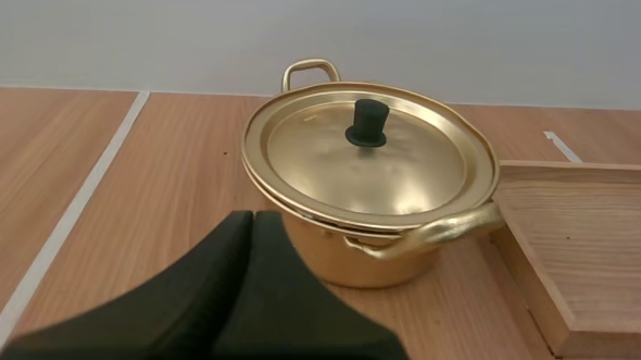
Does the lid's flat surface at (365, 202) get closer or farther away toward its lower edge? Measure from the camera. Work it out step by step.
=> Normal (right, down, forward): [0.07, -0.78, -0.62]
Result: closer
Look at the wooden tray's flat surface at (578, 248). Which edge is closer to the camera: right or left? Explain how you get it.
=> Normal (right, down, forward): [0.08, -0.78, -0.62]
Result: left
